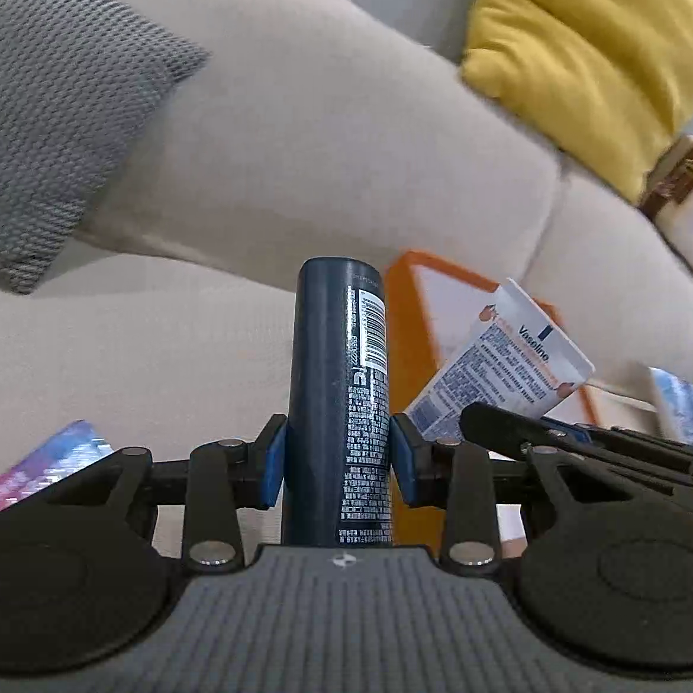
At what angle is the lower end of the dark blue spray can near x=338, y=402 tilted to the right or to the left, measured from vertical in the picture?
to the left by 2 degrees
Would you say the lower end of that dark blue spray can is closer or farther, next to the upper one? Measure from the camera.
closer
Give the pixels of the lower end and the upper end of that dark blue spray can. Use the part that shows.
x=334, y=547 and x=342, y=257
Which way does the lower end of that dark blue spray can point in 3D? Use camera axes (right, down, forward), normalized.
x=-0.02, y=0.93, z=-0.37
